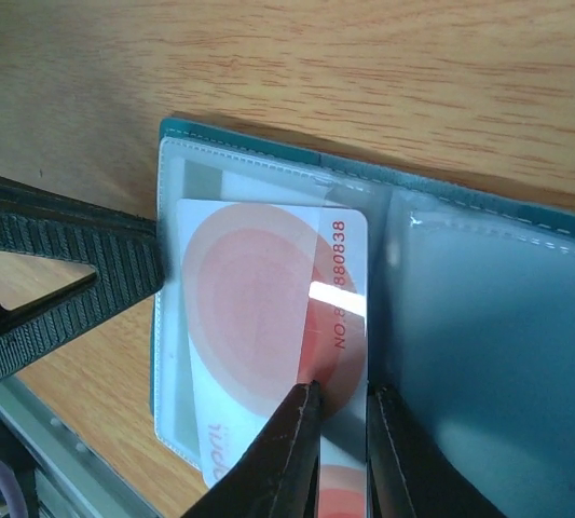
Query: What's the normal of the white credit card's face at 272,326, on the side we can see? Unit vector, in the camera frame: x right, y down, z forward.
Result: (-0.65, 0.14, -0.74)
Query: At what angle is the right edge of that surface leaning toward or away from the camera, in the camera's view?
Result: toward by 44 degrees
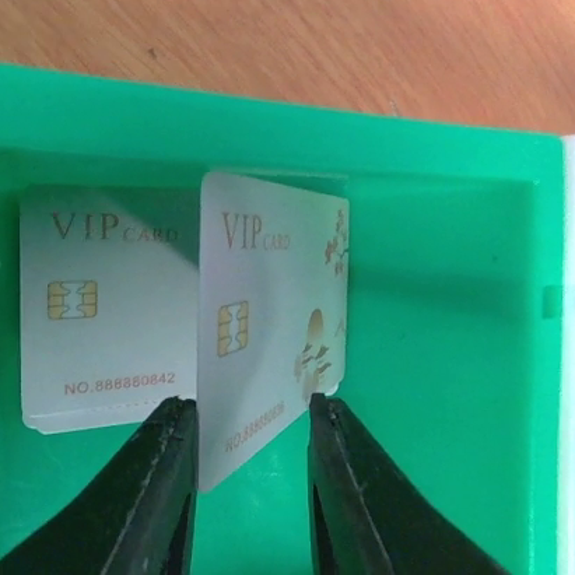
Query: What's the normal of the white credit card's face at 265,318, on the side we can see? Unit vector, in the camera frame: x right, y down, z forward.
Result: (0.93, 0.10, -0.36)
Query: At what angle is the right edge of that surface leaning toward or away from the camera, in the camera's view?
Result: away by 67 degrees
